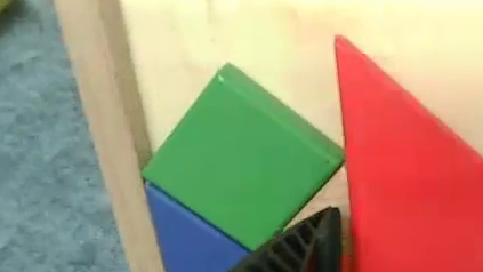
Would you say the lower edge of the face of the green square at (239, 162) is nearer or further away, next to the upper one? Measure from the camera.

further away

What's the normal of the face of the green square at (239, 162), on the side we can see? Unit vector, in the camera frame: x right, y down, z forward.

x=-0.28, y=0.39, z=-0.88

